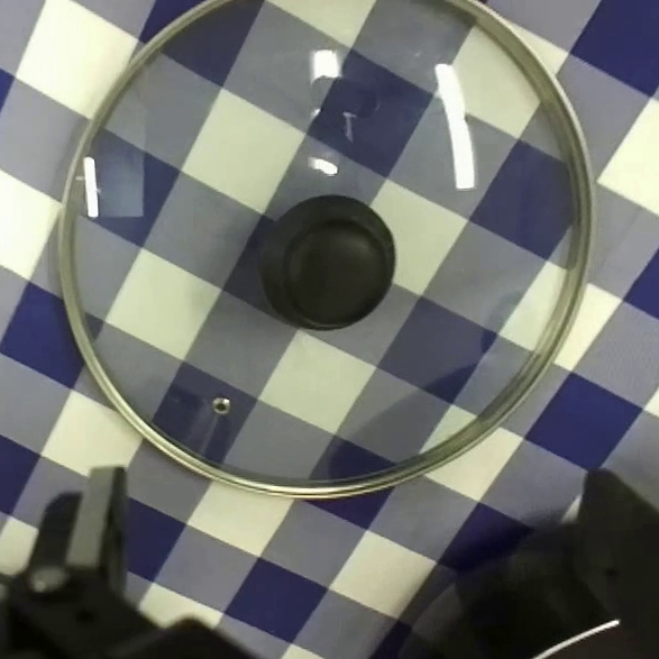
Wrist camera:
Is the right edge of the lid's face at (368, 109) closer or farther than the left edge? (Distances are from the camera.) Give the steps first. Normal (right, down, forward): (0.13, 0.21, -0.97)
Result: Farther.
